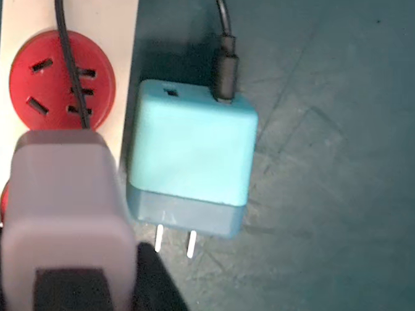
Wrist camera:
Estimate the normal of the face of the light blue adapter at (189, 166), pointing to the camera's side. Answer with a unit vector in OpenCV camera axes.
[0.17, 0.33, -0.93]
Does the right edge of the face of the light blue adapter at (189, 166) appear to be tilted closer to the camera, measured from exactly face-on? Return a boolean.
false
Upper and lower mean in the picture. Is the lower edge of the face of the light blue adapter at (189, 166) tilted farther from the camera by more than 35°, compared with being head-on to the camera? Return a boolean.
false
